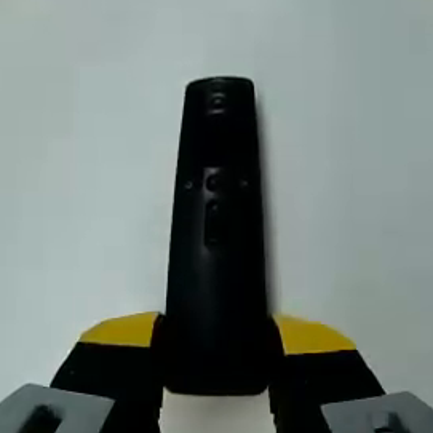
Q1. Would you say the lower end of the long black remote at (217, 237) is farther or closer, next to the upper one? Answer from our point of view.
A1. closer

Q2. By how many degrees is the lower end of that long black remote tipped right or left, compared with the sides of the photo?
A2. left by 2°

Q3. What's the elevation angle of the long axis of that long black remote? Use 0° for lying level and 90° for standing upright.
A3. 3°

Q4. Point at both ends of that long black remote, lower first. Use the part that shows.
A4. (212, 395) and (223, 77)

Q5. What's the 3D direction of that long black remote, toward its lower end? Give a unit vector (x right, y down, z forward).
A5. [-0.03, 0.94, -0.34]

